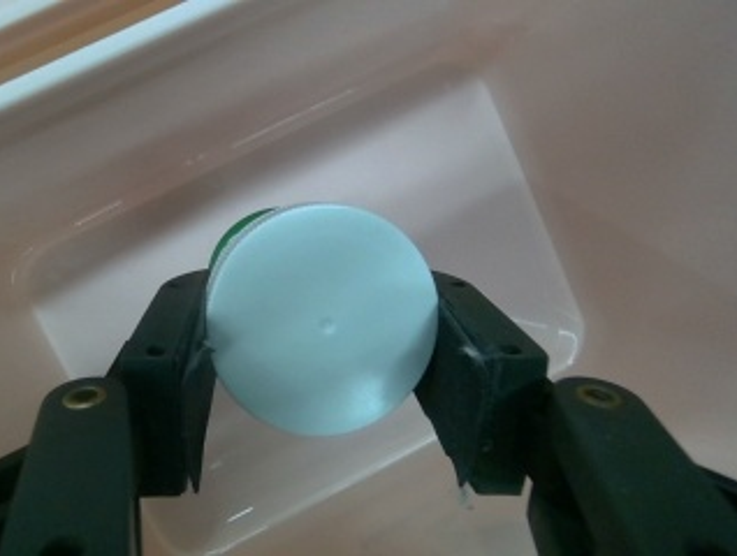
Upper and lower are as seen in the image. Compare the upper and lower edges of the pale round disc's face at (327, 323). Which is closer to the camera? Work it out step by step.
Normal (right, down, forward): [0.27, 0.08, -0.96]
Result: Upper

